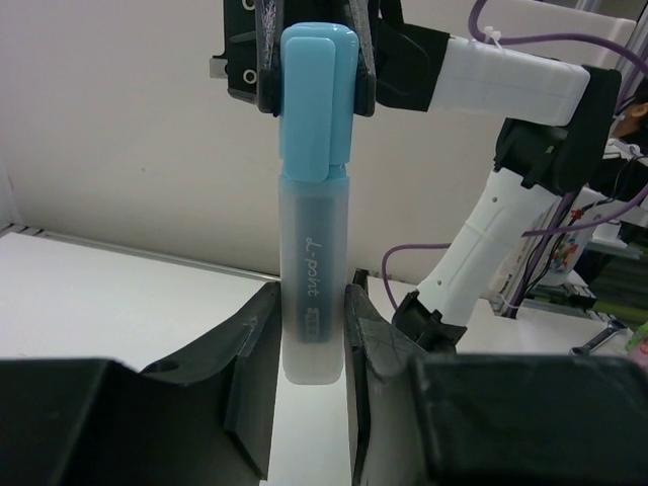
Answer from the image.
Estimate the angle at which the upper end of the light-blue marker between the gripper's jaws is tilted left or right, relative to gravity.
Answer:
Left by 11°
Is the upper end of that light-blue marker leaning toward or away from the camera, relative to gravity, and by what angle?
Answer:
Away by 4°
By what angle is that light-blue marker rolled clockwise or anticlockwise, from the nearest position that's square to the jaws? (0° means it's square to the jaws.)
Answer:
Clockwise by 2°
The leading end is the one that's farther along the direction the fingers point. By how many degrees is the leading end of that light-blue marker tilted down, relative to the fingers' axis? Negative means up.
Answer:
-63
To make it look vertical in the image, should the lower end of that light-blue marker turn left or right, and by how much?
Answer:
Turn it right by 1°
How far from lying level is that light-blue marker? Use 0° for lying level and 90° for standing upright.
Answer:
79°
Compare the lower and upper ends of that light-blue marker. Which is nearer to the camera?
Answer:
Upper
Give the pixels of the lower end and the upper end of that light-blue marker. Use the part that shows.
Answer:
(312,383) and (317,23)
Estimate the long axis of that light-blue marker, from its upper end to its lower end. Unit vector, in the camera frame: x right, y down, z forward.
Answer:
(-0.02, 0.92, 0.39)
